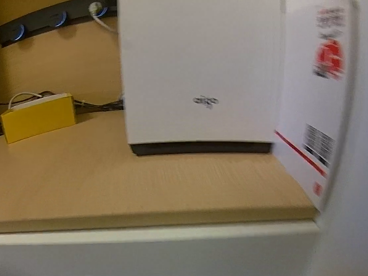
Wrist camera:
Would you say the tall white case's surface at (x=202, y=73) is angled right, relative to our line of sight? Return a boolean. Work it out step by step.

Normal (right, down, forward): (0.08, 0.25, -0.97)
Result: True

